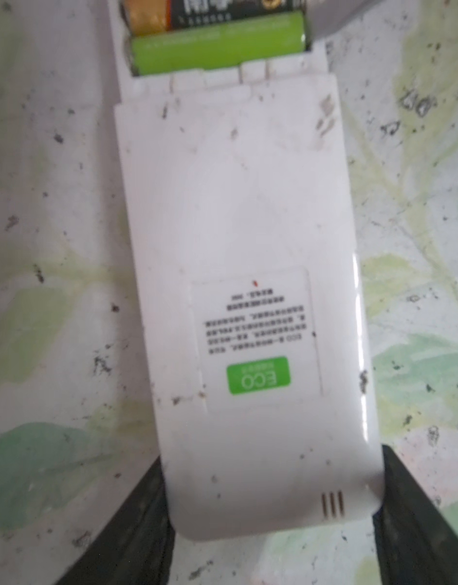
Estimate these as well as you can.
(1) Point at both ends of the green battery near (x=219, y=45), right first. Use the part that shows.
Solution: (x=305, y=31) and (x=131, y=59)
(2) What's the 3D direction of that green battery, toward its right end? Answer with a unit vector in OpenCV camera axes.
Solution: x=0.98, y=-0.16, z=-0.13
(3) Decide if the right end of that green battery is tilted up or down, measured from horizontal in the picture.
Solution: up
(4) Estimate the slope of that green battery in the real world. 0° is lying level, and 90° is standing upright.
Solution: 6°
